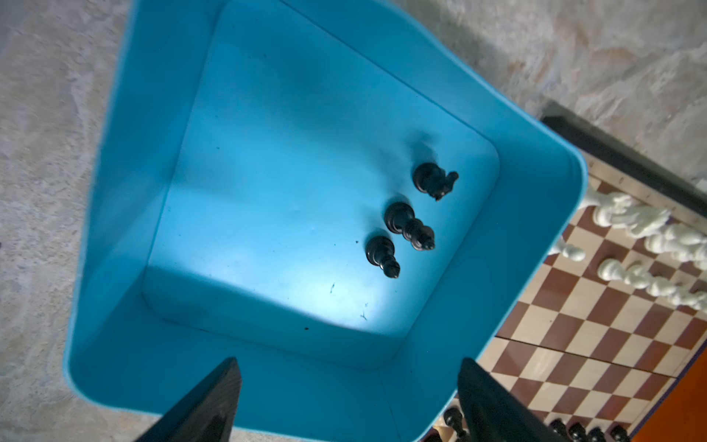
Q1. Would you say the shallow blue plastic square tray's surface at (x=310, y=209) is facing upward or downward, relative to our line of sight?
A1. down

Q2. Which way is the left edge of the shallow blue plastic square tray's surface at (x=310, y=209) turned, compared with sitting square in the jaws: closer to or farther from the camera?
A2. closer

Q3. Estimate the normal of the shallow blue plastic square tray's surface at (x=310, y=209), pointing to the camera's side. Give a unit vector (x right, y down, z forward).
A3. (0.18, 0.29, -0.94)

